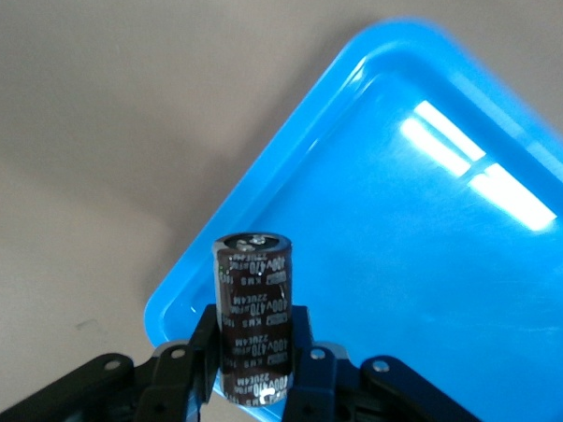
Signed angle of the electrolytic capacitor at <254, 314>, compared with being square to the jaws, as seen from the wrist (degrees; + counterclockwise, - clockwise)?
0
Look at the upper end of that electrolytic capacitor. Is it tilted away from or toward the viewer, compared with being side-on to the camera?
Toward the viewer
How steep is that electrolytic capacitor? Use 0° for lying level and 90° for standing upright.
9 deg
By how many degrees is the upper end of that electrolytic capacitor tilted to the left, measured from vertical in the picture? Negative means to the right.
2
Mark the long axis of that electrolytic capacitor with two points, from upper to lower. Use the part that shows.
<252, 232> and <257, 406>
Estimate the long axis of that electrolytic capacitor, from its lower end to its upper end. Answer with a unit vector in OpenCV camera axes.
[-0.02, -0.99, -0.15]
